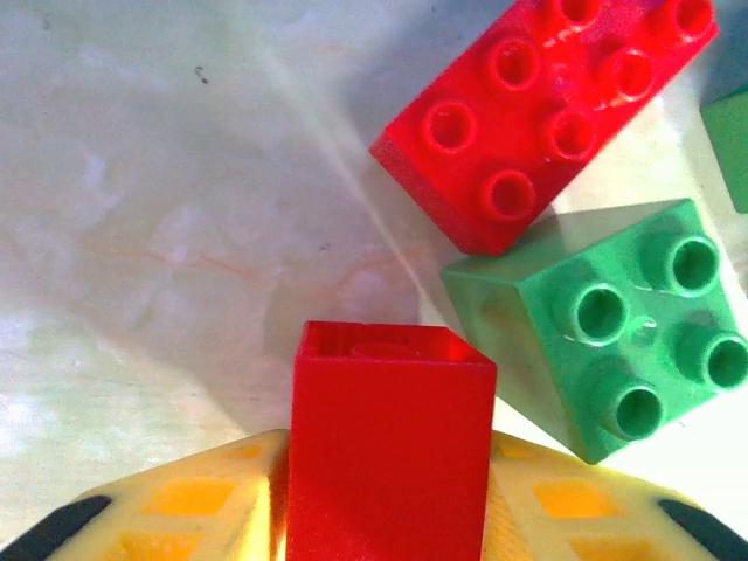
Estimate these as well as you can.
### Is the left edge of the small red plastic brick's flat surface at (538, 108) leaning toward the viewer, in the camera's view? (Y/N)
Y

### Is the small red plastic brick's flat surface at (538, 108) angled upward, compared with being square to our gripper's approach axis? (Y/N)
Y

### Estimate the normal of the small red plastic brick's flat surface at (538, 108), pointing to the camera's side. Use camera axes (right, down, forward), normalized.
[0.14, 0.09, -0.99]

